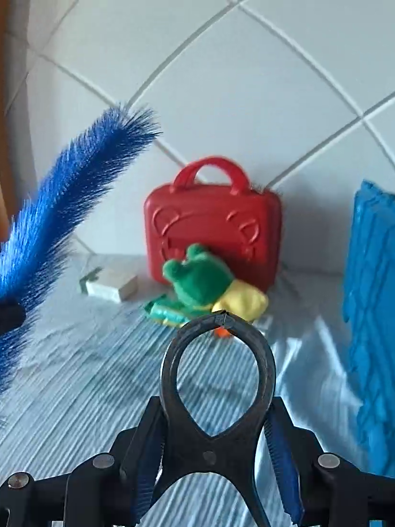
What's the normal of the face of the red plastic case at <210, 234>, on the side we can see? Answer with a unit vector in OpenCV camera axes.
x=-0.32, y=0.36, z=-0.88

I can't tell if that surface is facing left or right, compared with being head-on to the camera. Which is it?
left

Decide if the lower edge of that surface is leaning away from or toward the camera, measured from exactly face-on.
away from the camera

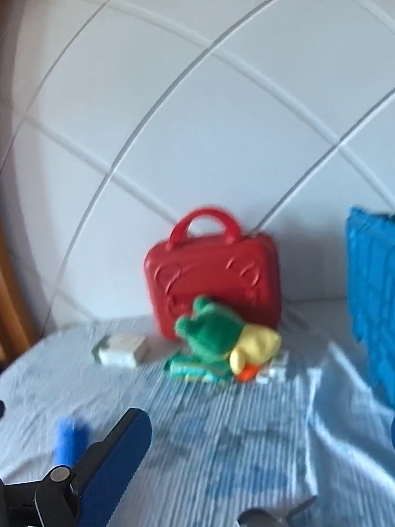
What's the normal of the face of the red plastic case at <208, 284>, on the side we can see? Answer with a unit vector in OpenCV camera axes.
x=-0.24, y=0.27, z=-0.93

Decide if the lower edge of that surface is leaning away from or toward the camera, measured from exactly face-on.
away from the camera

